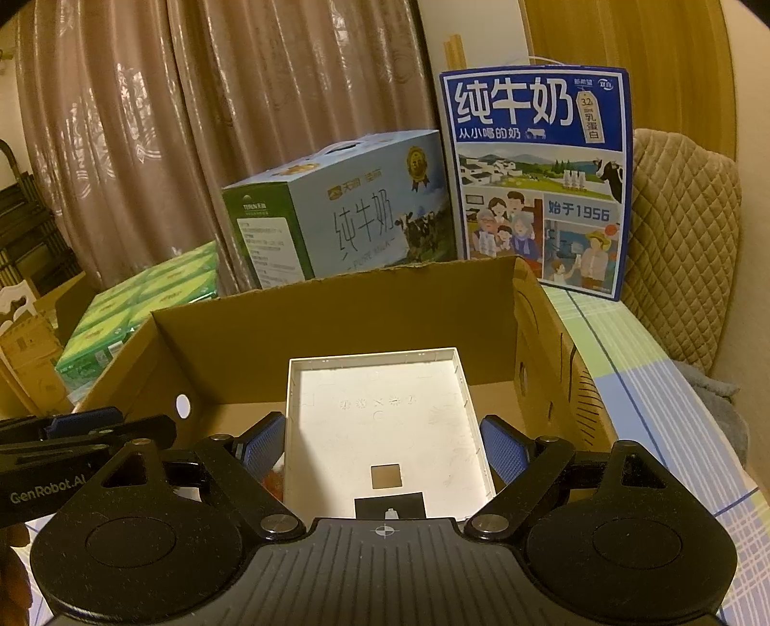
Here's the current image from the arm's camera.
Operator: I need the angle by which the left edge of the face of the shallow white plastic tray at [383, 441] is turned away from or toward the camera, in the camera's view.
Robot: 0 degrees
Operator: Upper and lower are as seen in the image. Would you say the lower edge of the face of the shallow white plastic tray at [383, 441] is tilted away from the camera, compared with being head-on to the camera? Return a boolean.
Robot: false
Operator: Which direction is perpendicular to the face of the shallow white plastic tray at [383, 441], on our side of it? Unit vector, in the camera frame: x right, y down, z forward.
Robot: (0.01, -0.69, -0.72)
